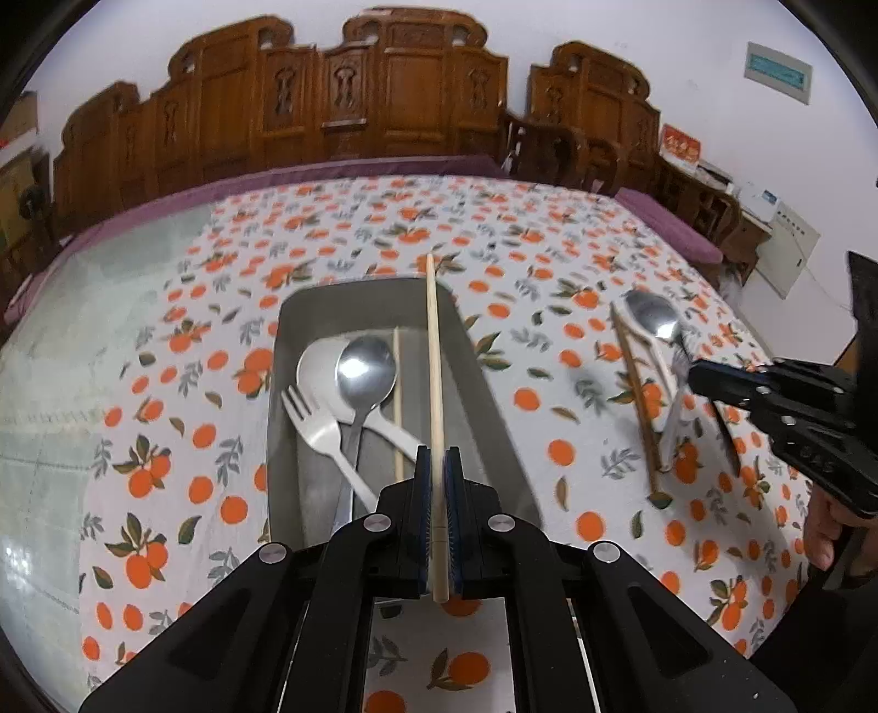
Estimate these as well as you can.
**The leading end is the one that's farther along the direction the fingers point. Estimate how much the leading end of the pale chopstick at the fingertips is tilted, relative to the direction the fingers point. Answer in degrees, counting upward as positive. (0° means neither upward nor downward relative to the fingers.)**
39

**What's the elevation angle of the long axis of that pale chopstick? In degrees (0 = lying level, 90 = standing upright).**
4 deg

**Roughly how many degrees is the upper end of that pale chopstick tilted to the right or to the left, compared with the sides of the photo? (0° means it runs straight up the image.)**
2 deg left

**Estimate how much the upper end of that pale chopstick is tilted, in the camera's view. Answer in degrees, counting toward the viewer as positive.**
-36

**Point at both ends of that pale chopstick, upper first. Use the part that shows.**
x=431, y=253 and x=442, y=603

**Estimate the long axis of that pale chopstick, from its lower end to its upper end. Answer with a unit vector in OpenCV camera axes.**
[-0.03, -0.78, 0.63]

